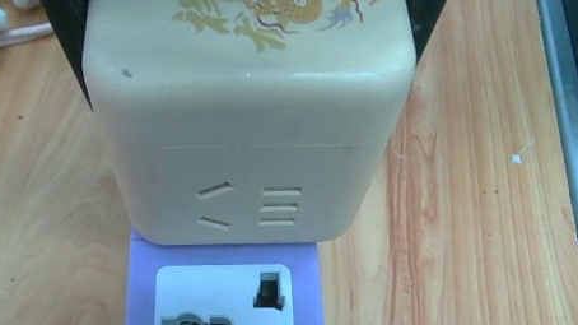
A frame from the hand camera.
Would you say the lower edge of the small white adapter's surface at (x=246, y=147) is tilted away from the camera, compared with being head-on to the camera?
yes
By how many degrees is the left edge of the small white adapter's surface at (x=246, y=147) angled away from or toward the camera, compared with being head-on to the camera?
toward by 3°
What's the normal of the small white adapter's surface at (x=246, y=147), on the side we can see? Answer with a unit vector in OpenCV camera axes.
[0.07, 0.79, -0.61]
